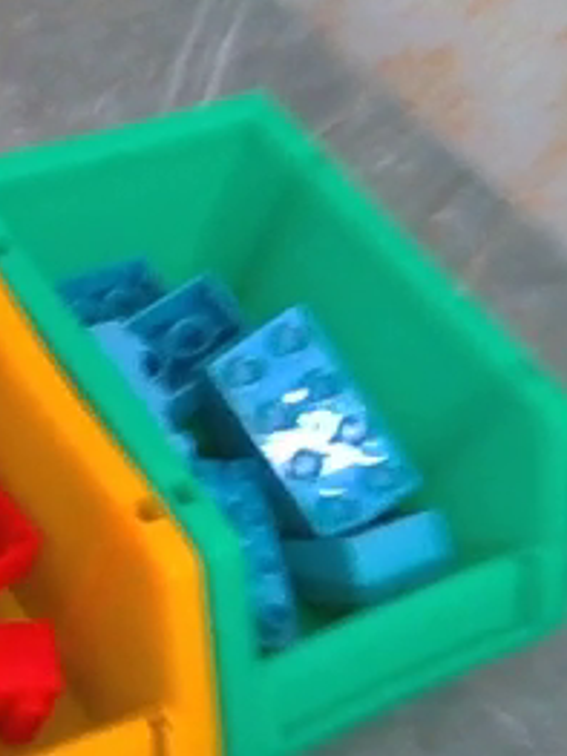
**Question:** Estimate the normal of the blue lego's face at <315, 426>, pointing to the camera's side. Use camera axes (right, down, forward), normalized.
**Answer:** [0.32, -0.05, -0.95]

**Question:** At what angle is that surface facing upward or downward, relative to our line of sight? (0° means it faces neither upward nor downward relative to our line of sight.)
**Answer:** Upward by 1°

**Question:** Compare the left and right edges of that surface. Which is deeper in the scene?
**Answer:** The right edge

